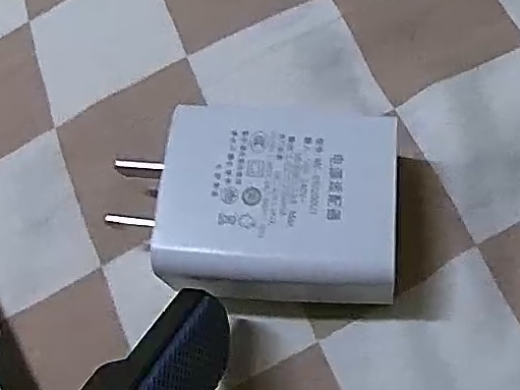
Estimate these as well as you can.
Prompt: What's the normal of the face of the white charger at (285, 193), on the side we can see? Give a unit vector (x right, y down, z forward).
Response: (-0.15, -0.38, -0.91)

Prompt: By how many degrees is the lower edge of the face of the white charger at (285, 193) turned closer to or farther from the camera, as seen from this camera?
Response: closer by 23°

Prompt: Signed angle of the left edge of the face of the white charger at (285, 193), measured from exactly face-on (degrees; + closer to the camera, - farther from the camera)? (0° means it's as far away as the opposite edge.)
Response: -7

